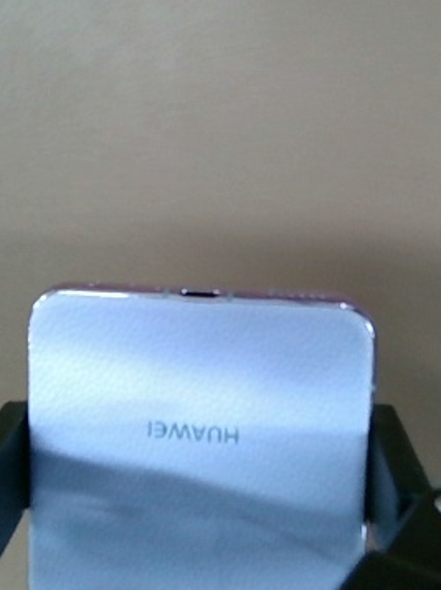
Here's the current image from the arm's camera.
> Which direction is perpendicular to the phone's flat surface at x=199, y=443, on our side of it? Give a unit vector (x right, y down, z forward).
(-0.07, 0.18, -0.98)
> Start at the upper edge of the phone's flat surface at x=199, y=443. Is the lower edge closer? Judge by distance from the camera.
no
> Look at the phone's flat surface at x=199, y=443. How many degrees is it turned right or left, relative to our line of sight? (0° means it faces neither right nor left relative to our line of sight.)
left by 6°
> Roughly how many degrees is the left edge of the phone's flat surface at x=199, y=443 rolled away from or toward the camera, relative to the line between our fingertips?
away from the camera by 2°
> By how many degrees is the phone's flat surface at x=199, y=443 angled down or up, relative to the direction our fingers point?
up by 5°
